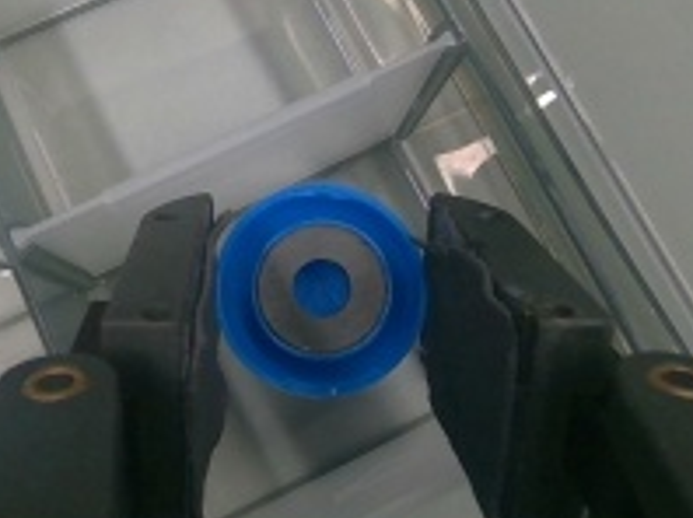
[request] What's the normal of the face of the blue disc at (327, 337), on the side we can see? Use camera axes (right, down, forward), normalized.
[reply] (0.07, 0.12, -0.99)
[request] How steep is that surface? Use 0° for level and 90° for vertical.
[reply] 15°.
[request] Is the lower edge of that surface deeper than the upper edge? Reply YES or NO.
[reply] YES
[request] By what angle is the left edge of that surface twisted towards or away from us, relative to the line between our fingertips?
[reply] Away from us by 3°.
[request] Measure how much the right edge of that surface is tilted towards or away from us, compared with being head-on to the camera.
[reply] Away from us by 3°.
